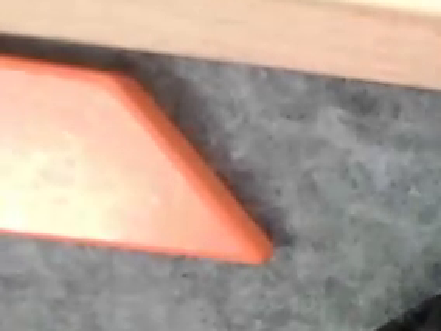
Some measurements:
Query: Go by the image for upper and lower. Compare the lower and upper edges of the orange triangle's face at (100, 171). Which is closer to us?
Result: Upper.
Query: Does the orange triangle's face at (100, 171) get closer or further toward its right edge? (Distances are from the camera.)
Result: Closer.
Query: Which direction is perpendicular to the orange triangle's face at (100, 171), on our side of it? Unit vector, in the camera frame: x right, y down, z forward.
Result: (-0.23, 0.14, -0.96)
